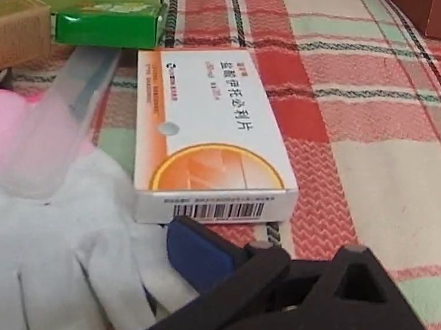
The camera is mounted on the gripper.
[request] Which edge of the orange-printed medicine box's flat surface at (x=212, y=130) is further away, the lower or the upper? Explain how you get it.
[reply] Normal (right, down, forward): (0.13, -0.71, -0.69)
Result: upper
